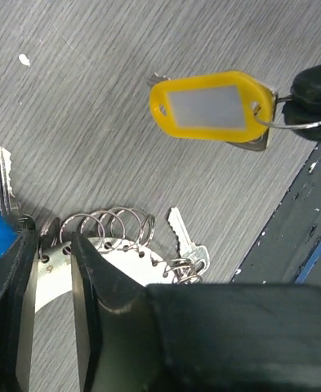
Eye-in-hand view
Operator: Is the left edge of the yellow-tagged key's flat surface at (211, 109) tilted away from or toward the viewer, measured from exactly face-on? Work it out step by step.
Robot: Normal (right, down, forward): [-0.75, 0.45, -0.49]
Result: Away
